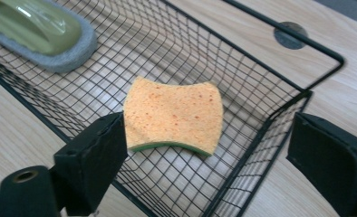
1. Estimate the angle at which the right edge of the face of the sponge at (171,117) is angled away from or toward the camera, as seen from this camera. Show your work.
Normal (right, down, forward): (-0.02, -0.36, -0.93)
Result: 3° toward.
